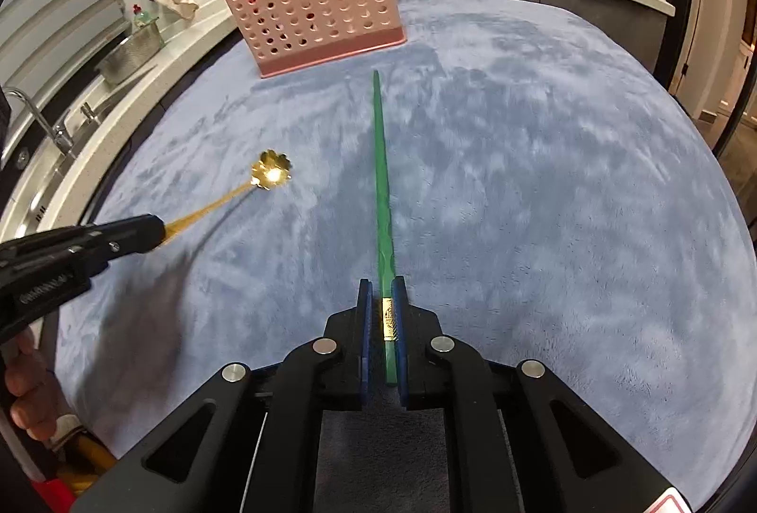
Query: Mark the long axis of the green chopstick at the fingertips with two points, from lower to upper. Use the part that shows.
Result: (390, 385) and (376, 70)
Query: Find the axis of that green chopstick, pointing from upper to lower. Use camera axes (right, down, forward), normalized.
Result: x=0.03, y=0.87, z=-0.50
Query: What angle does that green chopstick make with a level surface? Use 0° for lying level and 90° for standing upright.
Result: 3 deg
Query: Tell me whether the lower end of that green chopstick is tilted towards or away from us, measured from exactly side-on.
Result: towards us
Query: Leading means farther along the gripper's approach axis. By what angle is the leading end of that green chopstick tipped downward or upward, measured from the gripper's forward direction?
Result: upward by 37 deg
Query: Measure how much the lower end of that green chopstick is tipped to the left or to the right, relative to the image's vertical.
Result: to the right by 3 deg
